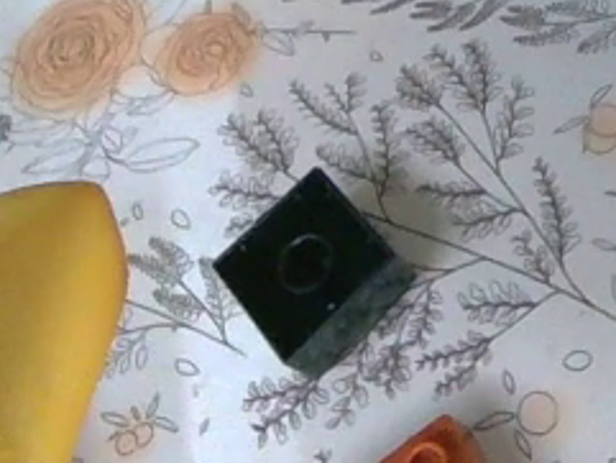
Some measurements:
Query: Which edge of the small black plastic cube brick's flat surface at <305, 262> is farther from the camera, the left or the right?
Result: The left edge
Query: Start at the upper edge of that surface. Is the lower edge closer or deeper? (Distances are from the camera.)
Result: Closer
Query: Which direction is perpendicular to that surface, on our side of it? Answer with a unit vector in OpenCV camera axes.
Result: x=-0.37, y=-0.22, z=-0.90
